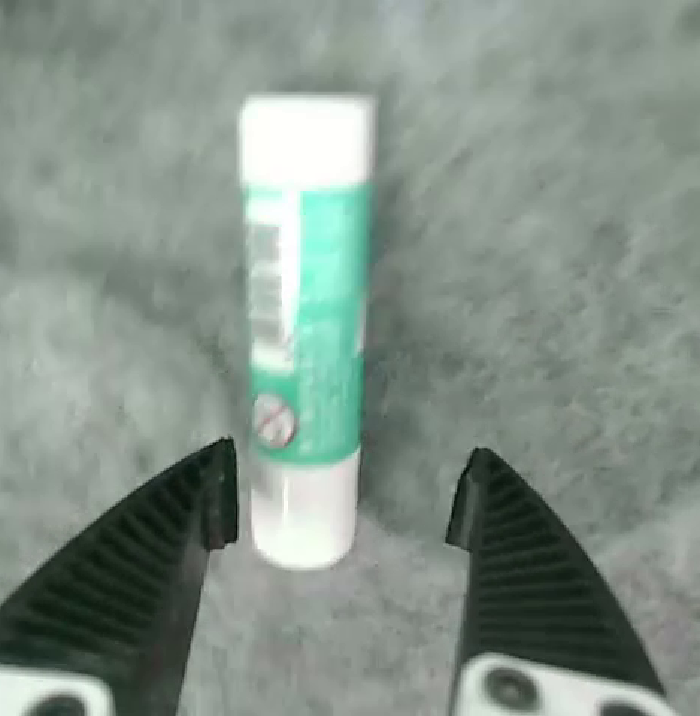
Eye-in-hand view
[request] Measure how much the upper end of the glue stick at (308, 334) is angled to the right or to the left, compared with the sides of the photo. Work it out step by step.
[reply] Ends: upper (309, 94); lower (308, 569)
Result: 0°
